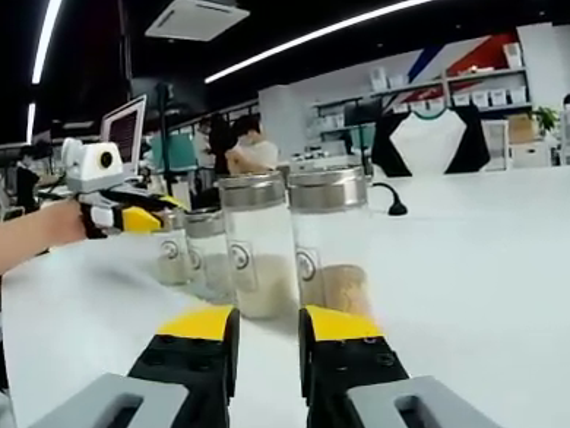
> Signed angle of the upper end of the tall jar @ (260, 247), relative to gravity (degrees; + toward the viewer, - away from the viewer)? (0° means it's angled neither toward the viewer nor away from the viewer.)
-1
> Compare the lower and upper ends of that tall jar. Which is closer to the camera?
The upper end.
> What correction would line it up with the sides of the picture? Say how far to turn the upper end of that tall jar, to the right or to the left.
Turn it to the right by 6°.
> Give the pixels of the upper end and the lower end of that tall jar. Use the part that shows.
(252, 175) and (267, 318)
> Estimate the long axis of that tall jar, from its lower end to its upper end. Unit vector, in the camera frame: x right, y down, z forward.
x=-0.09, y=-0.98, z=-0.17
